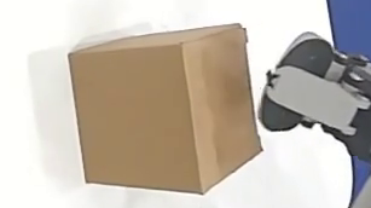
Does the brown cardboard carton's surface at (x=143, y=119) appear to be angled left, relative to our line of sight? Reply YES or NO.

YES

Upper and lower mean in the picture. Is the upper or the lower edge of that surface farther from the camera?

The lower edge.

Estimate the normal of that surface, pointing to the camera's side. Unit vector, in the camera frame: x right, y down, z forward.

(-0.45, 0.26, -0.86)

